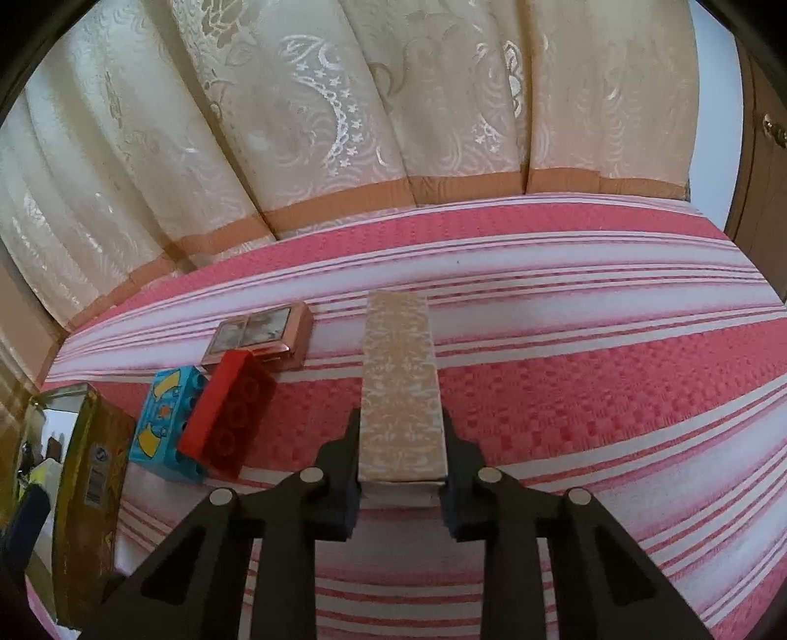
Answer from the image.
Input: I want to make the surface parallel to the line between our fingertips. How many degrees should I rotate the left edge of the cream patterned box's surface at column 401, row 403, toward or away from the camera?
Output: turn it 1° toward the camera
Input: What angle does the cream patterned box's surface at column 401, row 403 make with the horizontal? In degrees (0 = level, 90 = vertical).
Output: 10°
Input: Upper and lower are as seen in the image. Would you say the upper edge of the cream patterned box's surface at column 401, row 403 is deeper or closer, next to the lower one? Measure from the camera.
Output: deeper
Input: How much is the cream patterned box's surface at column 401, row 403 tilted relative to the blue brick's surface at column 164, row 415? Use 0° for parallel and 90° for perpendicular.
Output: 9°
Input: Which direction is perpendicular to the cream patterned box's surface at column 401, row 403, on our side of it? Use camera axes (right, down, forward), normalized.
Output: x=-0.02, y=-0.69, z=-0.72
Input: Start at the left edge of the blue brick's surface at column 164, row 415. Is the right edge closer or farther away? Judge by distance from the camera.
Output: closer
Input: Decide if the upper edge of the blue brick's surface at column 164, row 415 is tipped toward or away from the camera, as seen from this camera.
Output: away
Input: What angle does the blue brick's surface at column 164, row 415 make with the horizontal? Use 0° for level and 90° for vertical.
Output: 1°
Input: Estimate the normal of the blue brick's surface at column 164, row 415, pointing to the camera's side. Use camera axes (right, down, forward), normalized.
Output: x=-0.18, y=-0.69, z=-0.70
